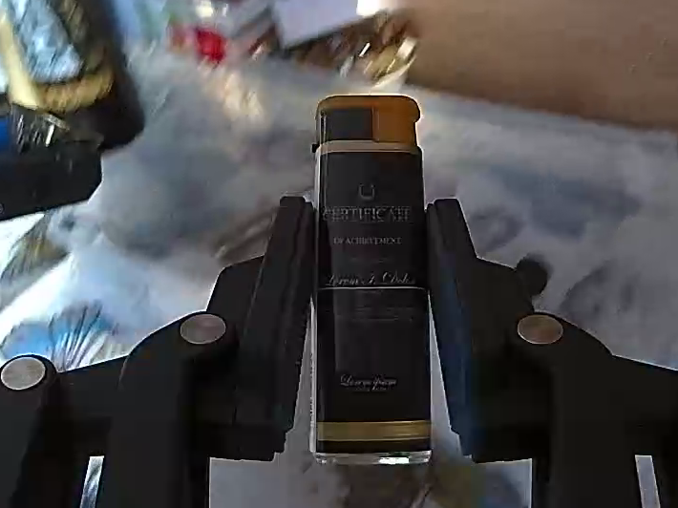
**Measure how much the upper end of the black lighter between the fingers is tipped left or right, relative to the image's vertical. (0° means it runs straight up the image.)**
left by 1 deg

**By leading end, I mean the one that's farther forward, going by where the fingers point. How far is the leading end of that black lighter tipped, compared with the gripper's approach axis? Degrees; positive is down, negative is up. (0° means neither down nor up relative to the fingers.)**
-43

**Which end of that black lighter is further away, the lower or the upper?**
upper

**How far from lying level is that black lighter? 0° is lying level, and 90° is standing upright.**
26 deg

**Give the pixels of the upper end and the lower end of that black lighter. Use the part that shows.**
[369, 95] and [375, 463]

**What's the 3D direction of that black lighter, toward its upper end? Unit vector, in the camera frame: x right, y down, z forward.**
[0.01, -0.97, 0.25]

